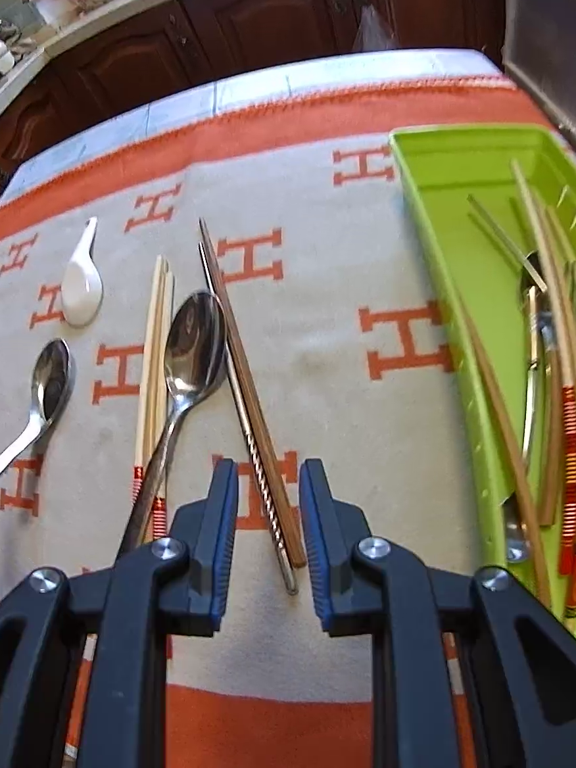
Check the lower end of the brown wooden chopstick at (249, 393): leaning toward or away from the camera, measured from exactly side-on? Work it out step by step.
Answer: Ends: lower (301, 566); upper (200, 218)
Axis, upper to lower (right, down, forward): (0.29, 0.85, -0.43)
Result: toward the camera
